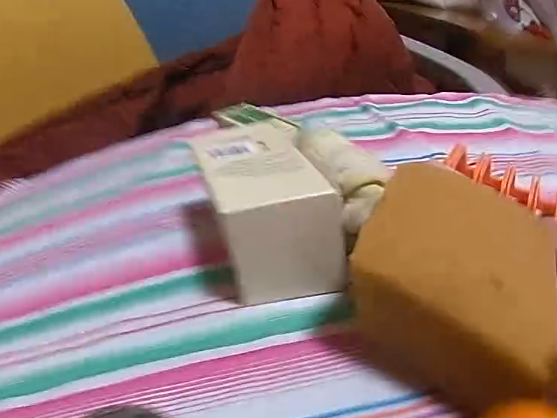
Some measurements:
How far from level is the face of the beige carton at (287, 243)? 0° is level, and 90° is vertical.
88°.
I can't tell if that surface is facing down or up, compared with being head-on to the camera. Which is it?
Down.
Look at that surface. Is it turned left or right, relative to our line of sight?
Right.
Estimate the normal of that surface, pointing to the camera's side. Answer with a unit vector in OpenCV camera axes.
[0.23, 0.42, -0.88]
